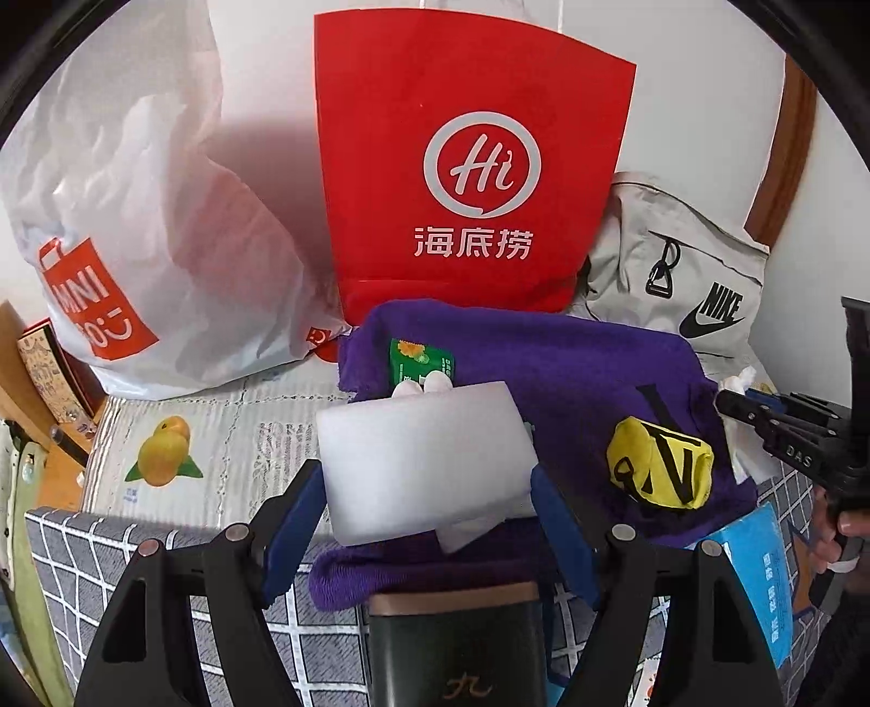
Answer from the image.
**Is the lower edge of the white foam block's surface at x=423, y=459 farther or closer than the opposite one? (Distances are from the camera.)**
Closer

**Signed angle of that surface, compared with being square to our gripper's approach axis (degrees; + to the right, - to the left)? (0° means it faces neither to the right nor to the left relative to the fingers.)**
8

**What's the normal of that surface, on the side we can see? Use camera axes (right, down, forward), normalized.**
[0.13, -0.55, -0.82]

